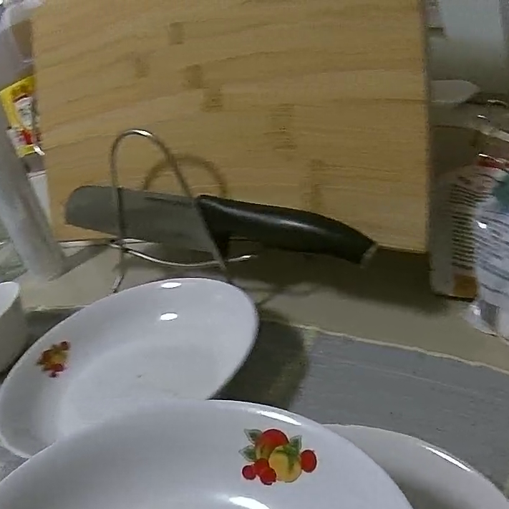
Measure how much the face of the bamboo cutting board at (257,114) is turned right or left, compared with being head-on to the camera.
Left by 33 deg.
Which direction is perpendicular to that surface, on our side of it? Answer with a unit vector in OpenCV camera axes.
x=-0.54, y=0.16, z=-0.82
